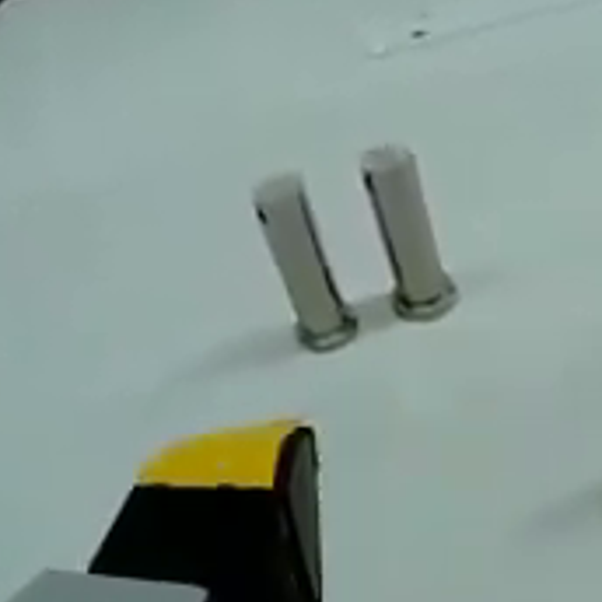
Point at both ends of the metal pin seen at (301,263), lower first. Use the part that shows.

(335,347) and (272,177)

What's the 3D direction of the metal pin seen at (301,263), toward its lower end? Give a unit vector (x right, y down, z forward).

(0.30, 0.75, 0.59)

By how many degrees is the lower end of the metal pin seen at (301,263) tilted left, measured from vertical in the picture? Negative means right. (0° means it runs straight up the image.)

-20

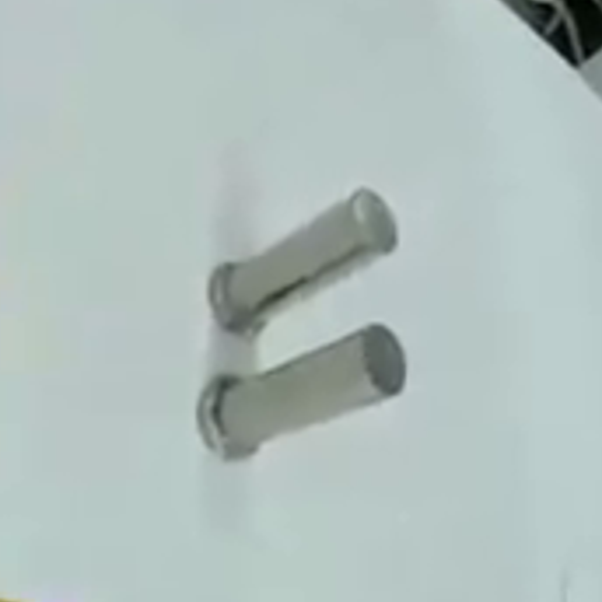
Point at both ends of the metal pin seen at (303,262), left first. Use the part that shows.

(214,311) and (390,211)

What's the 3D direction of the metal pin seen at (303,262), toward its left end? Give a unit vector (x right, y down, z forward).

(-0.70, 0.33, 0.63)

